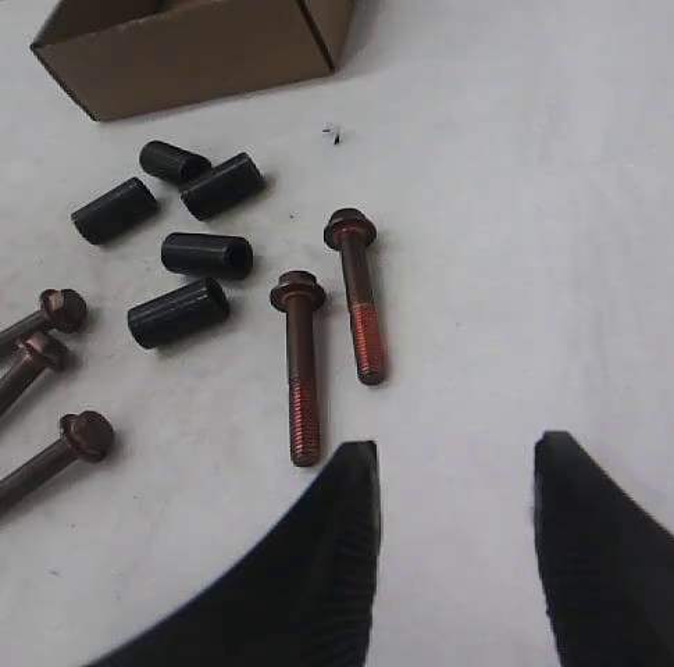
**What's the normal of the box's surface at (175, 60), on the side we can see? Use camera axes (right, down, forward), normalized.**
[-0.15, 0.82, -0.55]

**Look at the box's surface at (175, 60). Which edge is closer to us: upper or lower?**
upper

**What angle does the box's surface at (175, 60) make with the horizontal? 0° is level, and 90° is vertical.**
89 deg

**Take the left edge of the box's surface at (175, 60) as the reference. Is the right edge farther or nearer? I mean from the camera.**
nearer

